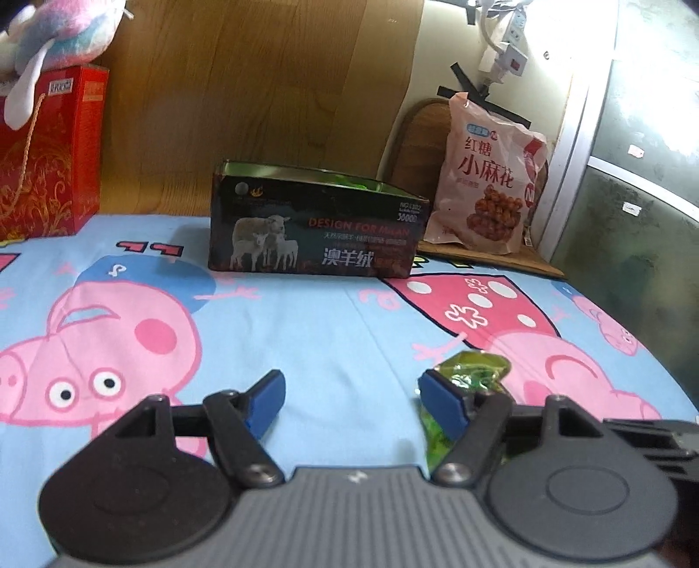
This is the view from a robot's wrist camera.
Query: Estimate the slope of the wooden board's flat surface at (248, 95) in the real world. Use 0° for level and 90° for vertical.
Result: 86 degrees
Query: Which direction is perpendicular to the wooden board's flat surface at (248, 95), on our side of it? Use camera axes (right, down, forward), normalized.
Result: [0.26, 0.55, -0.79]
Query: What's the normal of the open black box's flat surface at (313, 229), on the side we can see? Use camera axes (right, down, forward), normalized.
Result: [0.32, 0.45, -0.83]
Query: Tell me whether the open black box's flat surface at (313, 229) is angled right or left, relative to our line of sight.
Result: right
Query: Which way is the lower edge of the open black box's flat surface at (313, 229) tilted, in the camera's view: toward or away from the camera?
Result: away from the camera
